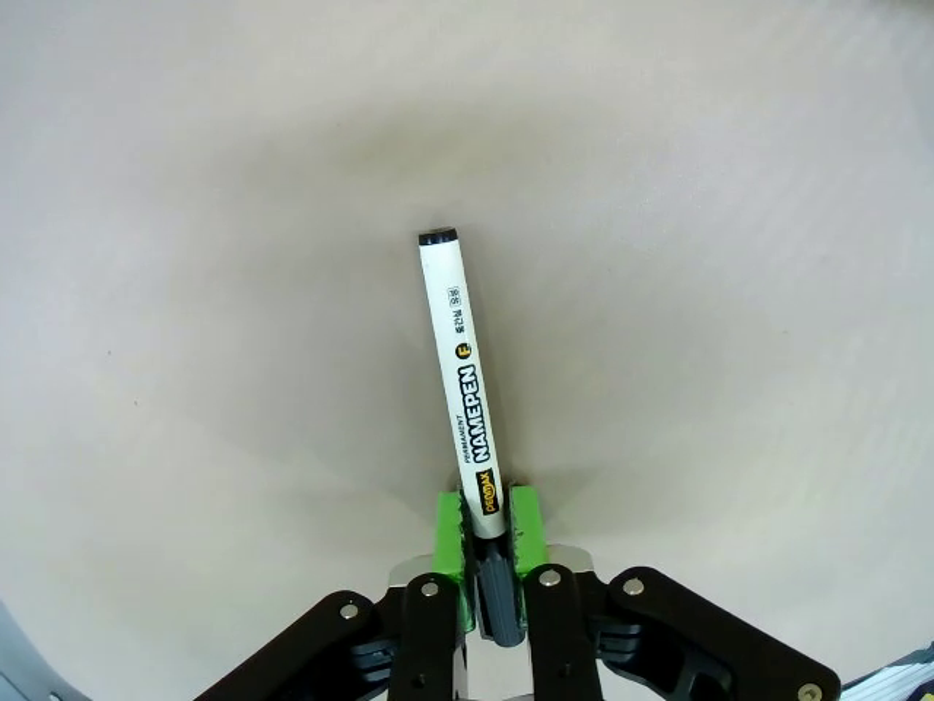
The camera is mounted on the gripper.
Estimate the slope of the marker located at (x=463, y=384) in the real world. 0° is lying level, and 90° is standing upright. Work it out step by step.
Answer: Ends: upper (x=434, y=229); lower (x=491, y=538)
Axis, lower to upper (right, down, forward): [-0.17, -0.96, -0.22]
Up: [-0.03, 0.34, -0.94]
Result: 6°
